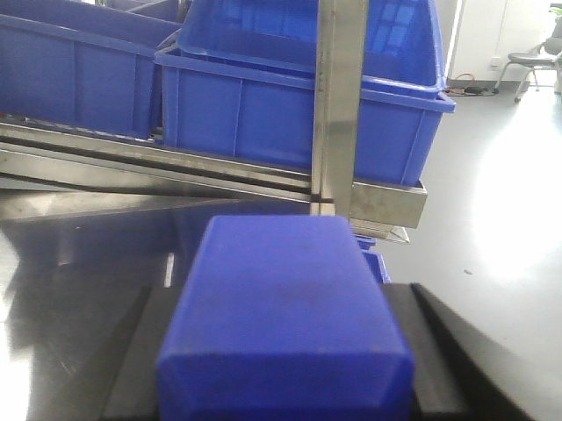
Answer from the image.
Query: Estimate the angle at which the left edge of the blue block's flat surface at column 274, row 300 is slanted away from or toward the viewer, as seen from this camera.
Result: 3 degrees away
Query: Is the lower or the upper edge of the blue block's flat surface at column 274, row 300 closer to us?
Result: Lower
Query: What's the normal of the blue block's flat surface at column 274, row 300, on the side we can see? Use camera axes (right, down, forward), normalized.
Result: (-0.02, -0.91, -0.41)
